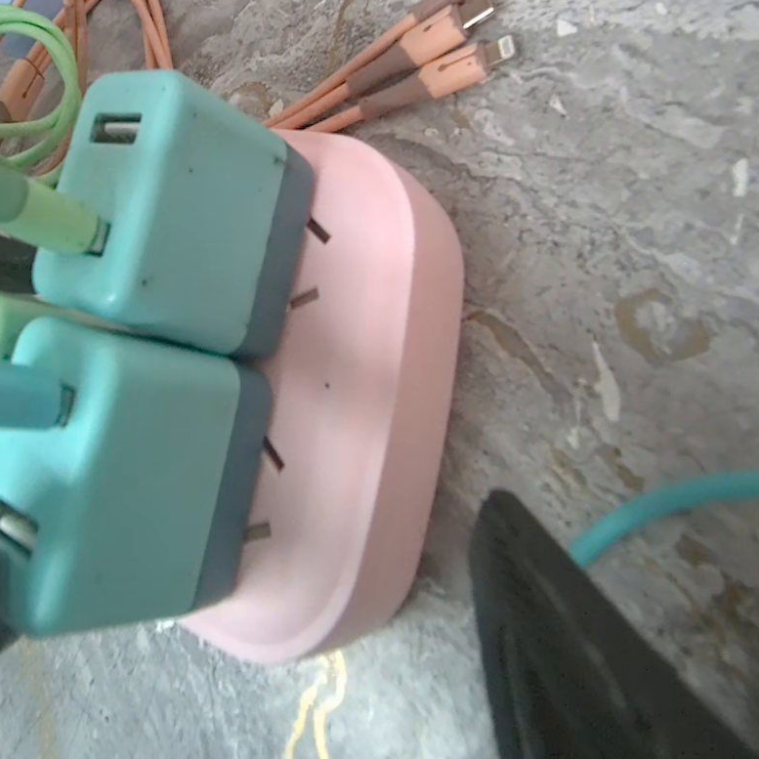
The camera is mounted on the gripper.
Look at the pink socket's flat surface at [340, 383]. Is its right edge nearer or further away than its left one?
nearer
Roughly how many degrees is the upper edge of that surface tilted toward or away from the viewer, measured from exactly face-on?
away from the viewer by 3°
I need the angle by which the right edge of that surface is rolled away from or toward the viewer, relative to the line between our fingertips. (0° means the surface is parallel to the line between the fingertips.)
toward the viewer by 32°
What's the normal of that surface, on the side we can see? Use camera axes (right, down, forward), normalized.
[-0.32, -0.05, -0.95]
